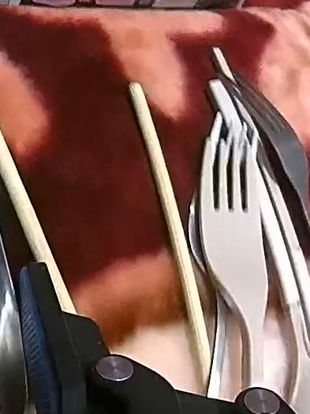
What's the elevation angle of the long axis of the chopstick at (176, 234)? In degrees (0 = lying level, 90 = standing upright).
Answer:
1°
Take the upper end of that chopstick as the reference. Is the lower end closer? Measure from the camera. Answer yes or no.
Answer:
Yes
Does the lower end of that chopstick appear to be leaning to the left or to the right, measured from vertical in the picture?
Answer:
To the right
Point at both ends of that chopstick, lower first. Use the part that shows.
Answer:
(207, 389) and (132, 82)
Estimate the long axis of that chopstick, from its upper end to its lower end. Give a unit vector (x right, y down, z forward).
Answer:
[0.25, 0.94, -0.23]
